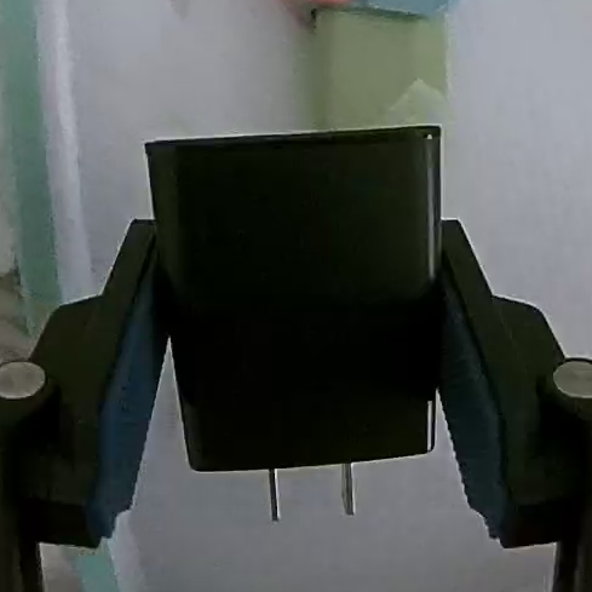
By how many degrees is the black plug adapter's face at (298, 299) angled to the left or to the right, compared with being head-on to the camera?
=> 2° right
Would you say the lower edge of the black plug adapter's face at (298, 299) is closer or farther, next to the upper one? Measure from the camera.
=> Farther
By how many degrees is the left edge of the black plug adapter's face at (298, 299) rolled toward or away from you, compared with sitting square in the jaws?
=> 1° toward
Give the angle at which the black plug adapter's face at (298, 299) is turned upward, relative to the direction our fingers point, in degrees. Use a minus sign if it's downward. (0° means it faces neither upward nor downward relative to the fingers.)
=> 18
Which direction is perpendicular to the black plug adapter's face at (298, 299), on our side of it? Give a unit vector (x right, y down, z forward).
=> (0.03, 0.28, -0.96)
